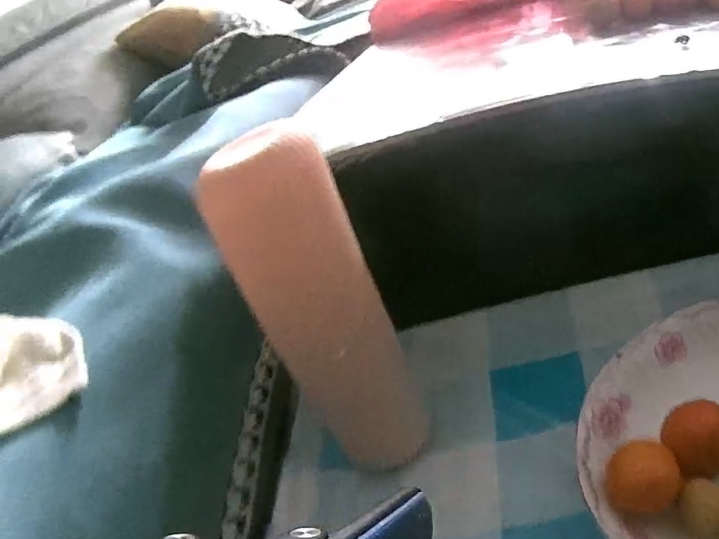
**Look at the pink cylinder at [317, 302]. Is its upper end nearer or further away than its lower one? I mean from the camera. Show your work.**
Ends: upper [248, 132]; lower [403, 466]
Axis, lower to upper (right, down, forward): [-0.35, -0.82, -0.46]
Result: nearer

